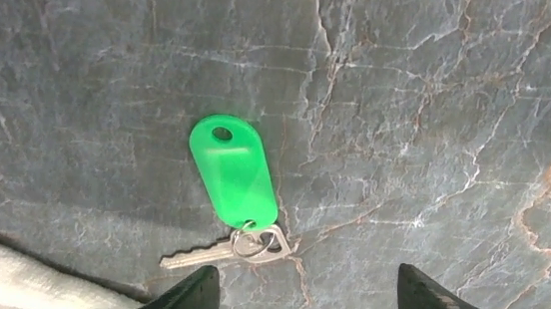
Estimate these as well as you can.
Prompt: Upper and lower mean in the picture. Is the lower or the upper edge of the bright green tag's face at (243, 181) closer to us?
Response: upper

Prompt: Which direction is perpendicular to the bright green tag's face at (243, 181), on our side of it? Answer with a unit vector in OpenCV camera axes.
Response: [0.03, 0.63, -0.77]

